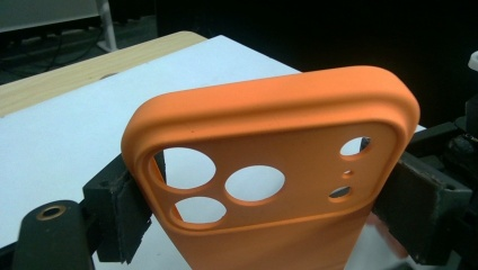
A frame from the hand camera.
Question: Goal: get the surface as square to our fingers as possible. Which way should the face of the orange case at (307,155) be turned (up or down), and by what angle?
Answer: Turn it up by 21°

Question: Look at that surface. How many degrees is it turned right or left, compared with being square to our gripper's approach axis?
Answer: Right by 4°

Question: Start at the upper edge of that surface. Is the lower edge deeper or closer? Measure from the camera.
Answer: Deeper

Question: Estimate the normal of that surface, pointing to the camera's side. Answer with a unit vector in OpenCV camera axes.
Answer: x=0.06, y=0.63, z=-0.78

